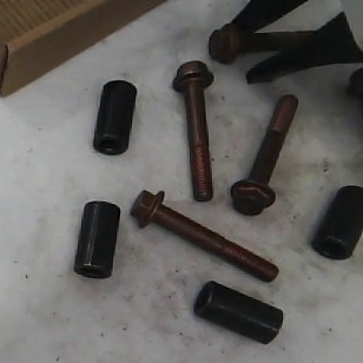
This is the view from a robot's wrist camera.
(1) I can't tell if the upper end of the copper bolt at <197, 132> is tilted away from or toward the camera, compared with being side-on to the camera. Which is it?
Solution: away
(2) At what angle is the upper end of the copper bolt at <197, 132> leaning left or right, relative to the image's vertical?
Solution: 5° left
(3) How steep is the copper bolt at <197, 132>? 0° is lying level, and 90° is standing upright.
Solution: 1°
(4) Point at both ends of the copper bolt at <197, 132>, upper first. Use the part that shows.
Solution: <191, 61> and <203, 201>
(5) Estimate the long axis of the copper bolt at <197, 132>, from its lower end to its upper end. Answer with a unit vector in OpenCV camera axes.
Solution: [-0.08, -0.89, 0.45]
